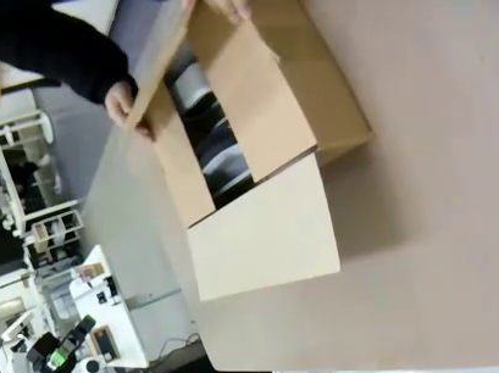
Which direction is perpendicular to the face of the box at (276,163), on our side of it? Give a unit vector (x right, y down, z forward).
(-0.78, 0.23, -0.59)

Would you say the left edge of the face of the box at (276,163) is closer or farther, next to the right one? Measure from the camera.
Farther

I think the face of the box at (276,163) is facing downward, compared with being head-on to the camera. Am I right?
Yes

